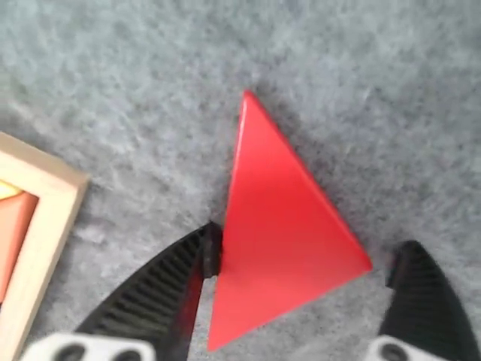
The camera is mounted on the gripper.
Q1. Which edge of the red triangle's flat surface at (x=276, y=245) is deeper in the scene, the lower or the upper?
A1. The lower edge.

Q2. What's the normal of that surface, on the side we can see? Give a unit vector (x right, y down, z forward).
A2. x=-0.07, y=0.44, z=-0.90

